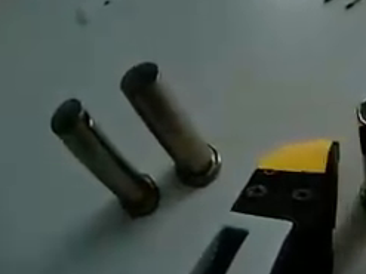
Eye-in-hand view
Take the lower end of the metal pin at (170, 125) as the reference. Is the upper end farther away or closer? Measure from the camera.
closer
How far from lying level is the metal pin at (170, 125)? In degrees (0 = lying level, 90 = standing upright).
88°
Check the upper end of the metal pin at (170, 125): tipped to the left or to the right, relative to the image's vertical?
left
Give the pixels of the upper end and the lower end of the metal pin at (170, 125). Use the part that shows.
(134, 66) and (211, 181)
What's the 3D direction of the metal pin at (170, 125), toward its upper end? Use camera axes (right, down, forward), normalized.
[-0.42, -0.60, -0.68]
